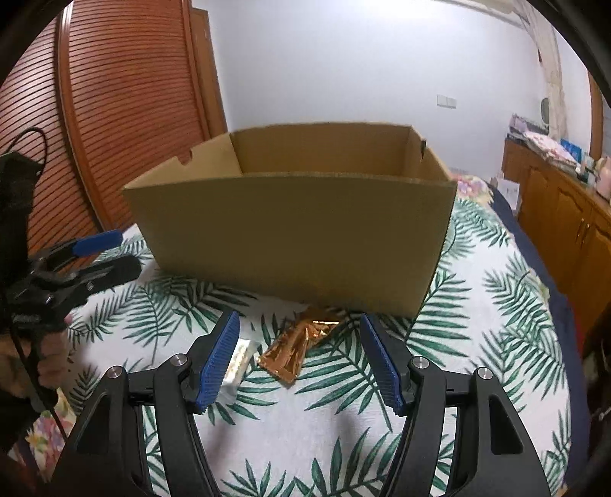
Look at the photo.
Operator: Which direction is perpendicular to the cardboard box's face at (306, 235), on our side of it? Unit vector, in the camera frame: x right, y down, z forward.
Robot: x=-0.29, y=0.64, z=-0.71
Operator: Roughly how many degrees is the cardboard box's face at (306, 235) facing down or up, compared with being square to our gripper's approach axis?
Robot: Down by 29 degrees.
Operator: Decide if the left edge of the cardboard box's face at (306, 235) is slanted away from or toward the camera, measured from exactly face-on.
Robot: Away.
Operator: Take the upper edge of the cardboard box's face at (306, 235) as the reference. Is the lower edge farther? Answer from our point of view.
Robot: Yes.
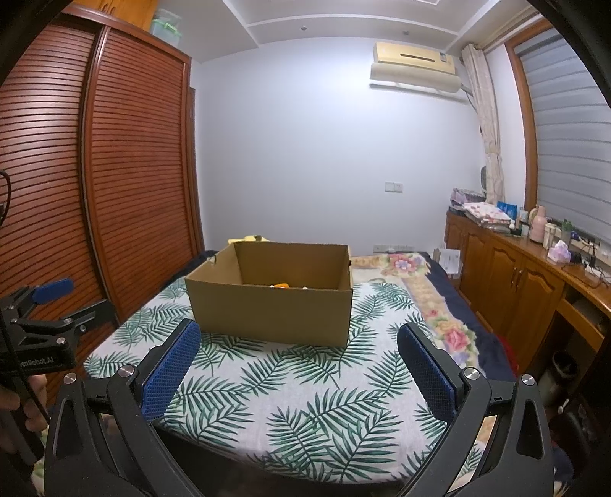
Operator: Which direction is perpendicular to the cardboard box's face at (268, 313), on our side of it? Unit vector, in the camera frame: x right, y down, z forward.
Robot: x=-0.13, y=0.36, z=-0.92
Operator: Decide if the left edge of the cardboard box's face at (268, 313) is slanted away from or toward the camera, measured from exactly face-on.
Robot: Away.
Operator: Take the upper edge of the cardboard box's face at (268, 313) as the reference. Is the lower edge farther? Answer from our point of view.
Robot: Yes.
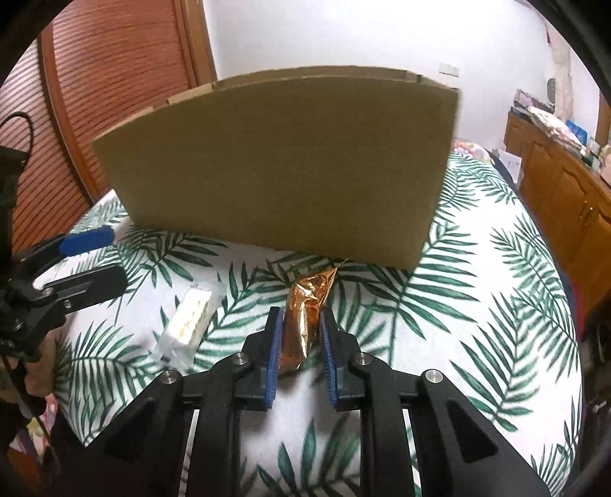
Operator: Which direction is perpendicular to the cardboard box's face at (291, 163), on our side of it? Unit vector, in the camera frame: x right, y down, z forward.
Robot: x=-0.28, y=0.74, z=-0.62
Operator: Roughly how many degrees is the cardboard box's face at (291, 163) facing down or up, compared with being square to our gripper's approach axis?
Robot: Down by 37 degrees.
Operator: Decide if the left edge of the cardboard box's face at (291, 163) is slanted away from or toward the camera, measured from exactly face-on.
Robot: Away.
